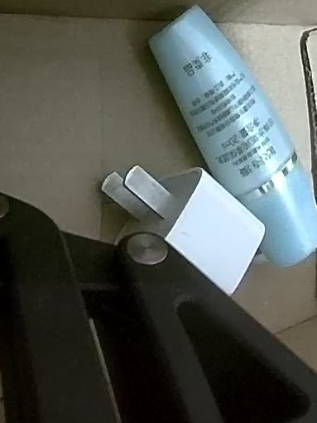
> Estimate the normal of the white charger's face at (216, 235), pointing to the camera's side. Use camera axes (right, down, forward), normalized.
[0.51, -0.01, -0.86]
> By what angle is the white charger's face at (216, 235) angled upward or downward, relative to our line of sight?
2 degrees downward
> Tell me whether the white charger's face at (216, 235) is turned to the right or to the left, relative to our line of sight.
to the right
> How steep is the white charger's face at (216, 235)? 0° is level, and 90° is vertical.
1 degree
